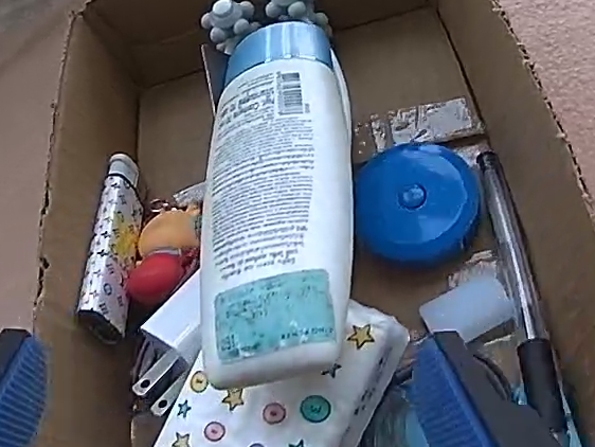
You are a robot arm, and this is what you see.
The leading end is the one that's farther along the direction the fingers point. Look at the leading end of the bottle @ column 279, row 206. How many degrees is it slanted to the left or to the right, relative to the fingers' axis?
right by 6 degrees

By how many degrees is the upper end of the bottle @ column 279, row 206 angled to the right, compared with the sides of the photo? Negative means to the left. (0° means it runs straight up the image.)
2

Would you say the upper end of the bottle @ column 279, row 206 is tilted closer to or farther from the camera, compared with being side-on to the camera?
farther

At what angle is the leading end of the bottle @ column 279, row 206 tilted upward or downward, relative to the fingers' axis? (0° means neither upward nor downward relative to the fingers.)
up by 32 degrees

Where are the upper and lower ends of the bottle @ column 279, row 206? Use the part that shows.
column 285, row 20 and column 270, row 391

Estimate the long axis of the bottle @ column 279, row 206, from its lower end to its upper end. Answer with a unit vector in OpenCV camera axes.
x=0.01, y=-0.78, z=0.62

